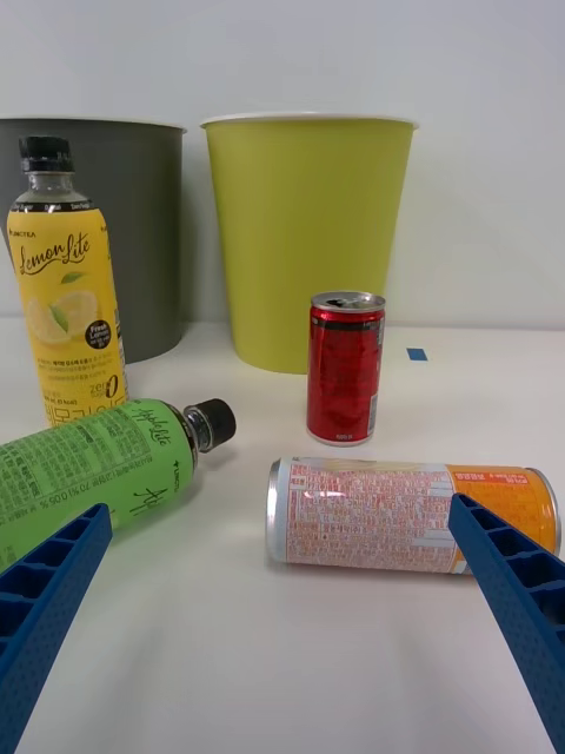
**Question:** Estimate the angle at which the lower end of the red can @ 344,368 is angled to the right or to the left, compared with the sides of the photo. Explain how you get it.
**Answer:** Ends: lower 340,444; upper 348,291
Result: 3° left.

